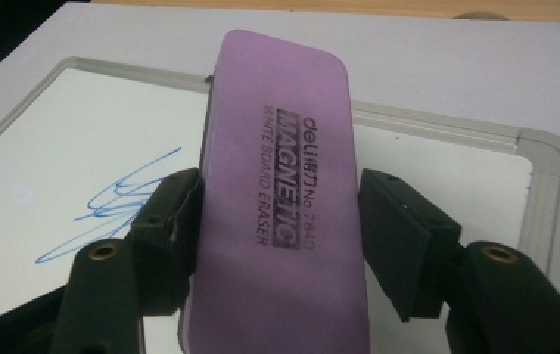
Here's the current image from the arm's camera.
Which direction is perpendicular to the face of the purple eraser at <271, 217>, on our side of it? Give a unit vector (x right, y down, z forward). [0.27, -0.38, -0.88]
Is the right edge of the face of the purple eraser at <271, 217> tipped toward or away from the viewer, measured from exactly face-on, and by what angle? 15 deg away from the viewer
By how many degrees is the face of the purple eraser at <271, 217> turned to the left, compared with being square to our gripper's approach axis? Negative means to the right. -13
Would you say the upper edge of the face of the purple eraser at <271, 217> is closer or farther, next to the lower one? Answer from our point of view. farther
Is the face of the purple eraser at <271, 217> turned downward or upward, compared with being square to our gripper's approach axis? upward
